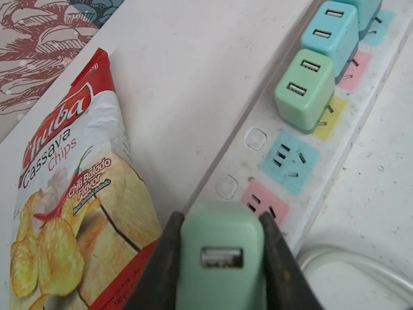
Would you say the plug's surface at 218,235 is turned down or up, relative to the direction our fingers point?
Up.
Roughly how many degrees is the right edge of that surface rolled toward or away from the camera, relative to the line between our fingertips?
Away by 2 deg.
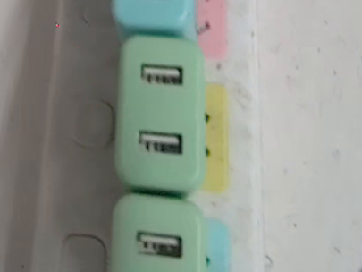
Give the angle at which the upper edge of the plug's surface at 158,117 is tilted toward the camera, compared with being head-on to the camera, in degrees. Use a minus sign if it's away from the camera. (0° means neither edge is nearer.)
-5
